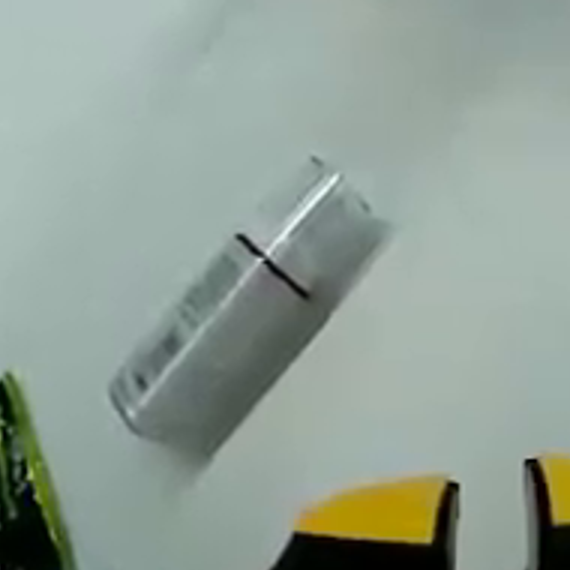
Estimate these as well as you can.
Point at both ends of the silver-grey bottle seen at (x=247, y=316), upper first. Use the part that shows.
(x=358, y=192) and (x=141, y=441)

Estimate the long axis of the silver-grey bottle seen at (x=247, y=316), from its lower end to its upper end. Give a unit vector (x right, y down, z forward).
x=0.67, y=-0.74, z=0.00

